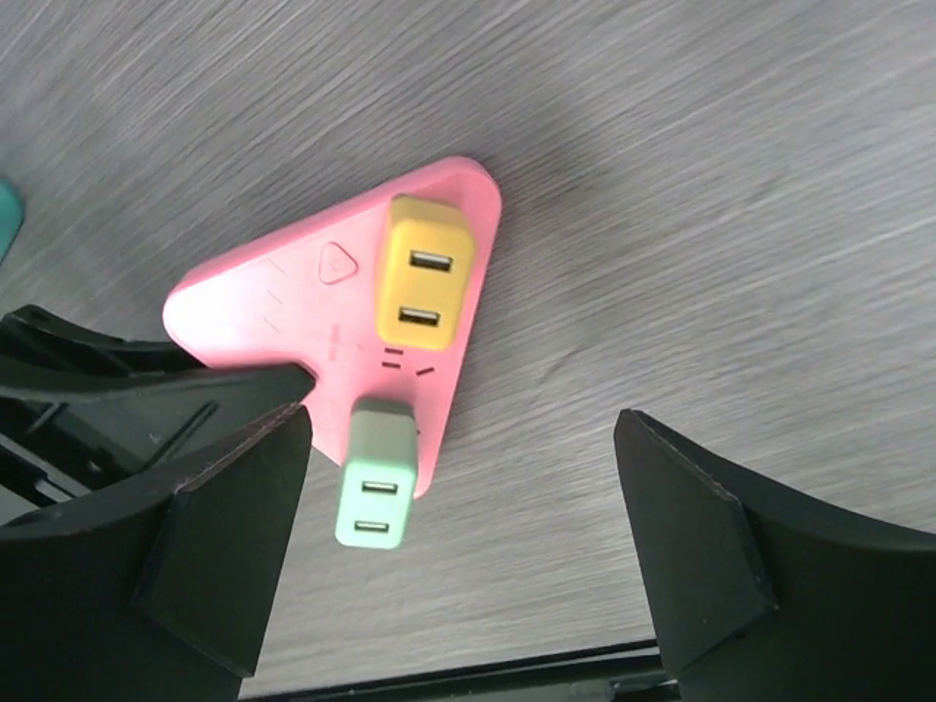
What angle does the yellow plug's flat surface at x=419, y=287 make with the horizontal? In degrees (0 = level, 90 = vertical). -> 20 degrees.
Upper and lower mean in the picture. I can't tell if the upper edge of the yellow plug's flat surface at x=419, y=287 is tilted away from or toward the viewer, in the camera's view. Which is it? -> Toward.
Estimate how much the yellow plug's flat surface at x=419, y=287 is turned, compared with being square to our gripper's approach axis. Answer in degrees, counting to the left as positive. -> -3
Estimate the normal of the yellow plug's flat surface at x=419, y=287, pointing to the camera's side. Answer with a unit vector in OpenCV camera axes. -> (0.04, 0.40, -0.91)
